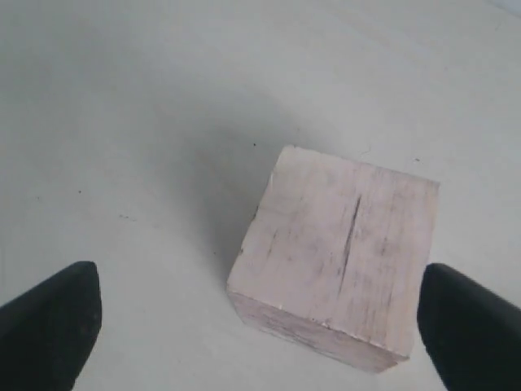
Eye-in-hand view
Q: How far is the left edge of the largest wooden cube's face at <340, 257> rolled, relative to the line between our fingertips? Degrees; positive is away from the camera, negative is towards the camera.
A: 6
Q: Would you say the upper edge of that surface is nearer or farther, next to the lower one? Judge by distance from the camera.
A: Farther
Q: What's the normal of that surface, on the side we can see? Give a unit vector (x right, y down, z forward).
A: (-0.07, -0.43, -0.90)
